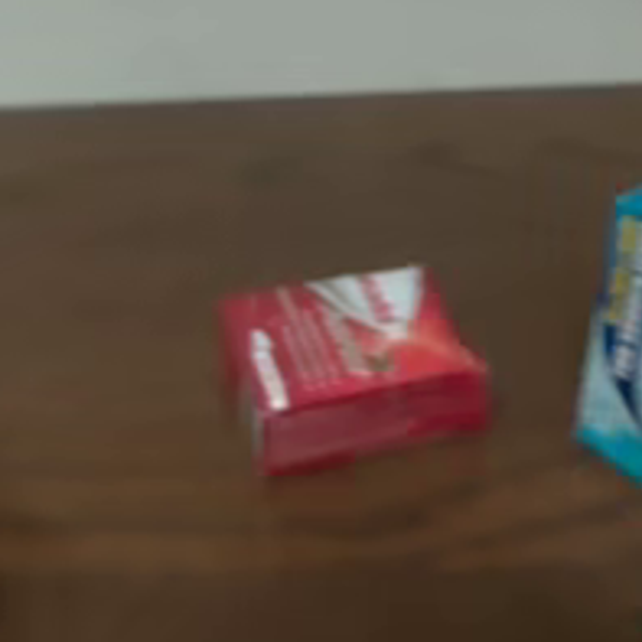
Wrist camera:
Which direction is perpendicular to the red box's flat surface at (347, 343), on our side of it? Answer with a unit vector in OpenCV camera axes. x=0.01, y=-0.76, z=-0.65
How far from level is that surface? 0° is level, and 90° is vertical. 3 degrees.
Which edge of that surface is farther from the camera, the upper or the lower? Upper.
